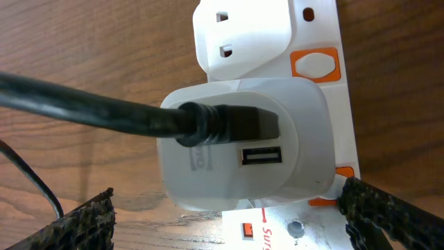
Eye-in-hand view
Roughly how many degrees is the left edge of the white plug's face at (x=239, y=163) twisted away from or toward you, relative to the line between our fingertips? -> away from me by 21 deg
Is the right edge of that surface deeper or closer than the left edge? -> closer
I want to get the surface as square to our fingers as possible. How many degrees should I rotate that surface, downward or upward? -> turn it downward by 24 deg
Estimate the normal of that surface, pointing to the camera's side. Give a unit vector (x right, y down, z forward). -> (-0.36, 0.02, -0.93)
